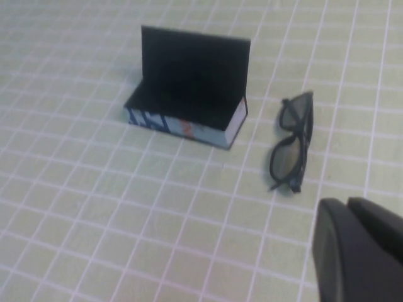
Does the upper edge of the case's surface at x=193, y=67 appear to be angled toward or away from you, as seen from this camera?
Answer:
Toward
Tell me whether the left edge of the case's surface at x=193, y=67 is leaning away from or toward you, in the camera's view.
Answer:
Away
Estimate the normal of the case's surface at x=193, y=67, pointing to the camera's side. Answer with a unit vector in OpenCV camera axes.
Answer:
[-0.46, 0.36, -0.81]
